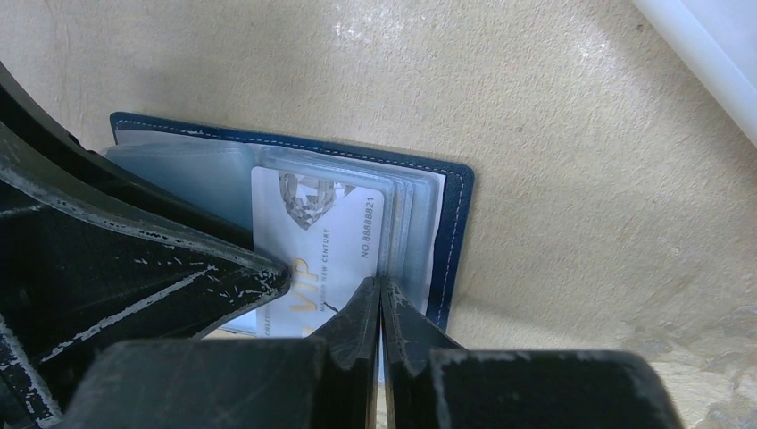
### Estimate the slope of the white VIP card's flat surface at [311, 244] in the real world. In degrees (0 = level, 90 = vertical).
2 degrees

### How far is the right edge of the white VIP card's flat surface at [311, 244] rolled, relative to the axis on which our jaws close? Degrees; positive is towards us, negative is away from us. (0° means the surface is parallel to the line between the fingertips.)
16

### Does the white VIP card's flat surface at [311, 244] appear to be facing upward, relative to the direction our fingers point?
Yes

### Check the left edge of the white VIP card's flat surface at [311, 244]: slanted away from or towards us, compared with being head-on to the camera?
Away

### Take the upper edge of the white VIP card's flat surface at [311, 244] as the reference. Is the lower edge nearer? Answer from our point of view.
No

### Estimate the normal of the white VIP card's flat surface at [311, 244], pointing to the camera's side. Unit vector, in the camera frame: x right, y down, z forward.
(-0.28, 0.35, -0.89)

